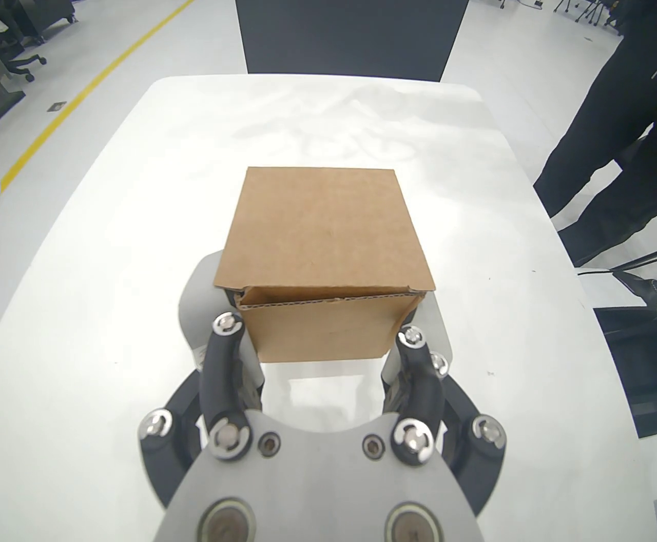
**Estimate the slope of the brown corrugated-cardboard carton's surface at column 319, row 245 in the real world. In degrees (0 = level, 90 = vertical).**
7°.

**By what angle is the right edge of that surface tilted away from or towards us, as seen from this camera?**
2° away.

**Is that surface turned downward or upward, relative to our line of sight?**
Up.

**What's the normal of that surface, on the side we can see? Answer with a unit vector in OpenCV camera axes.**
(0.05, -0.58, -0.81)

